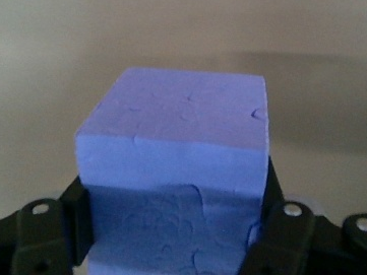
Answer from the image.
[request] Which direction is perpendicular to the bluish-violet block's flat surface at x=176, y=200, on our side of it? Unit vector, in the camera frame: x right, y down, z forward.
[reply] x=-0.16, y=0.45, z=-0.88
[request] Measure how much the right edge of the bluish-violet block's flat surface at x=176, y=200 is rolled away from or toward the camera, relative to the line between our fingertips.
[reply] 6° toward
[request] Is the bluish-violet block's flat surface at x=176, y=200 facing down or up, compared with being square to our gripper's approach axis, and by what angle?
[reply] 8° down
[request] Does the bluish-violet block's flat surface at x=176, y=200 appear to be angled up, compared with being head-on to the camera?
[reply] No
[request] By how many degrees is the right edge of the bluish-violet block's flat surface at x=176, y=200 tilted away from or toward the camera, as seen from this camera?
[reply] 12° toward
